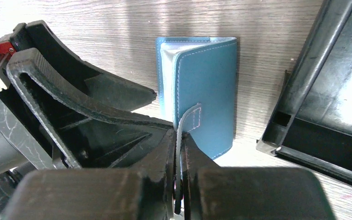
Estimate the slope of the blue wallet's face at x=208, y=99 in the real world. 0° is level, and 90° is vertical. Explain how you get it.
Normal (right, down, forward): (0.67, 0.29, -0.68)
Up: (-0.49, 0.38, -0.78)
Result: 72 deg

